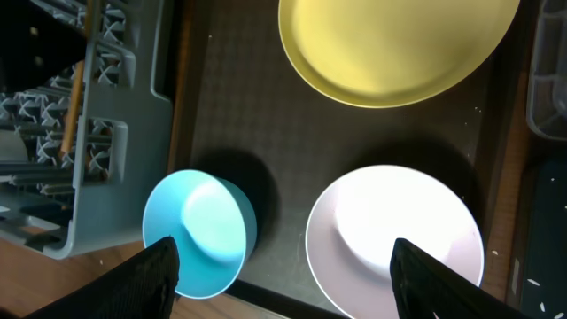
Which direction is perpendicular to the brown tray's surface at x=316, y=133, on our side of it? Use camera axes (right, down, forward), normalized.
[-0.36, -0.01, -0.93]
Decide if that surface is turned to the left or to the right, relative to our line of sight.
To the left
